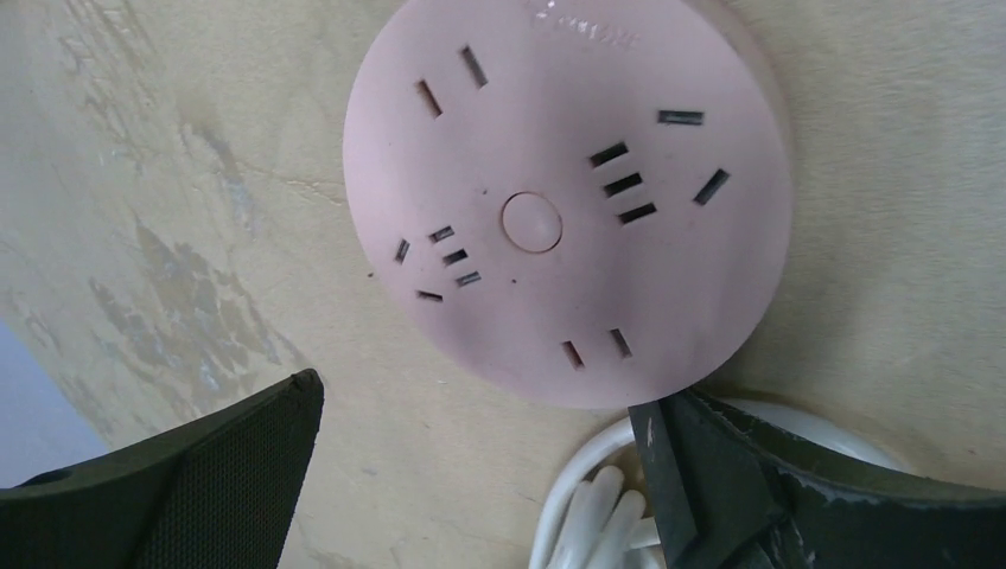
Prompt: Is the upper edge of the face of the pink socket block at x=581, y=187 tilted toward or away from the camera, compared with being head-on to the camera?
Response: Toward the camera.

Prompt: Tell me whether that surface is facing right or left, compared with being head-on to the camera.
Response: Left.

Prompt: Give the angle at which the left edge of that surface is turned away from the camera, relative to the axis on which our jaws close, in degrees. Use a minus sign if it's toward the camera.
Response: 21

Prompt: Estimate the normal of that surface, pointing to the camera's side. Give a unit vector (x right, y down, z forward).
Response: (-0.36, 0.44, -0.82)

